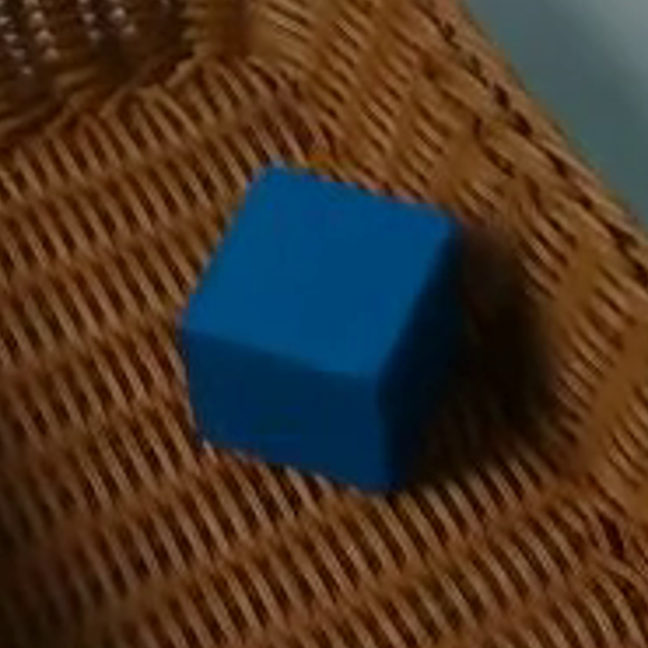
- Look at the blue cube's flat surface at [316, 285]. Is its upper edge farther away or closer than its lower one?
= Farther away.
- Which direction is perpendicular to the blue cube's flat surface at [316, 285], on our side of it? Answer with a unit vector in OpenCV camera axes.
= x=-0.07, y=-0.56, z=-0.82
